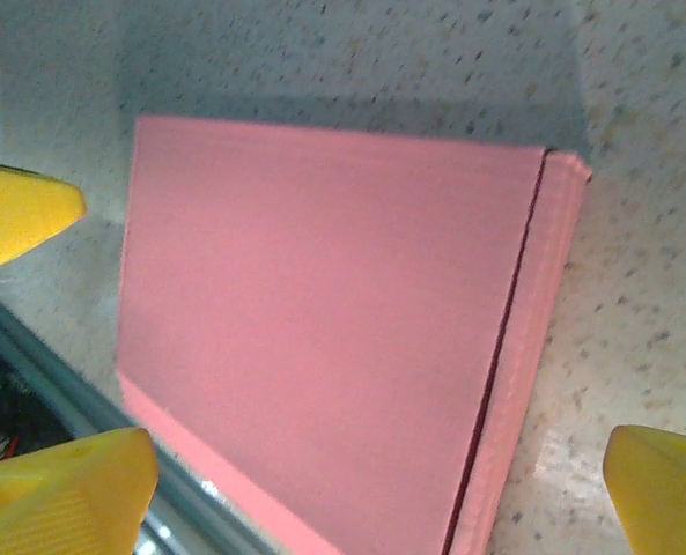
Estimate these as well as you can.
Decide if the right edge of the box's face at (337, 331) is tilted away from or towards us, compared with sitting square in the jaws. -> Towards us
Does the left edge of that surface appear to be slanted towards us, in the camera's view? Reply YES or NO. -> NO
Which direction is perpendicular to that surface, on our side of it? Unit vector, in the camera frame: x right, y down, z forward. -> (-0.64, 0.01, -0.77)
